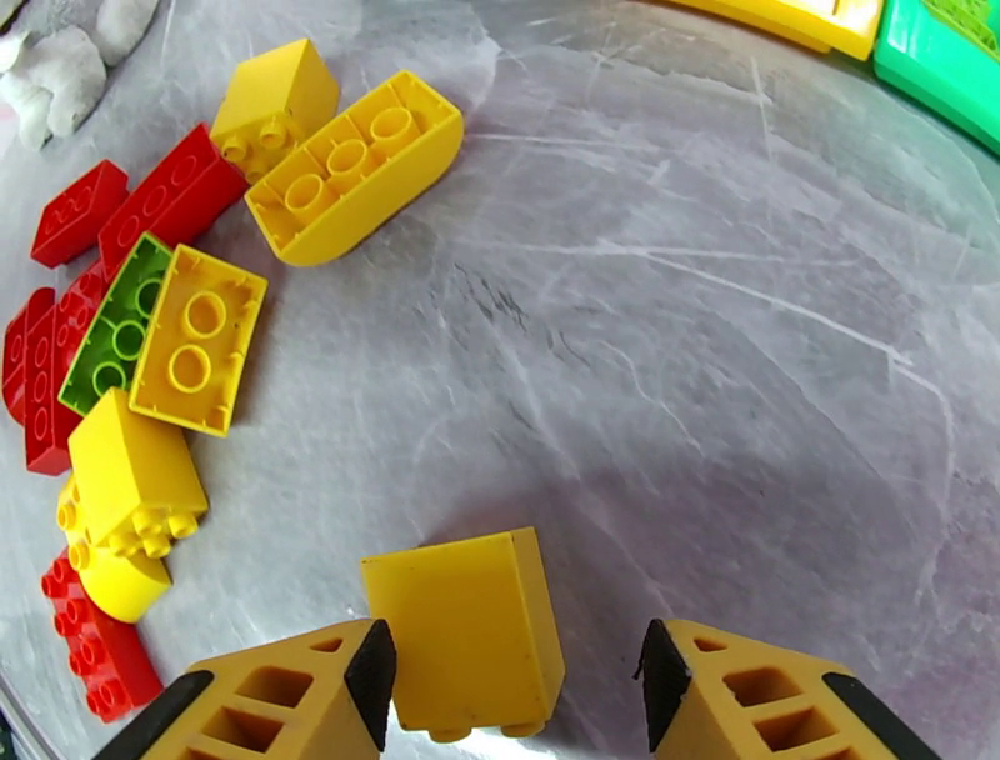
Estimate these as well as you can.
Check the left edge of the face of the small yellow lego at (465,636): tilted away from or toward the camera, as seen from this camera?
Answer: Away.
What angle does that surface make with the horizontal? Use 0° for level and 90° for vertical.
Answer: 2 degrees.
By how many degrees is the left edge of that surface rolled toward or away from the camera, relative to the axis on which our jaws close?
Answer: 7 degrees away.
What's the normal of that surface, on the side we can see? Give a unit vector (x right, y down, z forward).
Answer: [-0.15, -0.23, -0.96]
